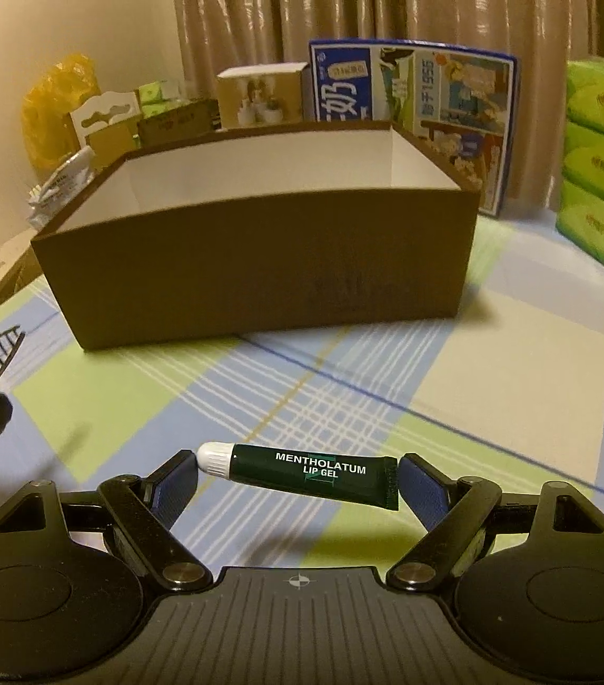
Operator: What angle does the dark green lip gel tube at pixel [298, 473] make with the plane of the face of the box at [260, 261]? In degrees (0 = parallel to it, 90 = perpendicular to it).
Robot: 10 deg.
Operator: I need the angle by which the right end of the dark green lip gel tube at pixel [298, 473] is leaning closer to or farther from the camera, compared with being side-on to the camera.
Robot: 0 deg.
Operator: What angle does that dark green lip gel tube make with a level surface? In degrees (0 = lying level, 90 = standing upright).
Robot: 8 deg.
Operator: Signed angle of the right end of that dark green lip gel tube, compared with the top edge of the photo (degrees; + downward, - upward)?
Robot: 8
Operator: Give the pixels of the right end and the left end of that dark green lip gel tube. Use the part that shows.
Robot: [401, 484] and [196, 456]
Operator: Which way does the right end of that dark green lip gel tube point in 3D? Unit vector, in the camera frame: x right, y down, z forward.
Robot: [0.99, 0.13, -0.04]
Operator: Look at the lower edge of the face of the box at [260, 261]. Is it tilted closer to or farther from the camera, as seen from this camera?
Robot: Farther from the camera.
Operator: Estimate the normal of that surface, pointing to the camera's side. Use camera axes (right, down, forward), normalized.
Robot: [0.05, 0.68, -0.73]
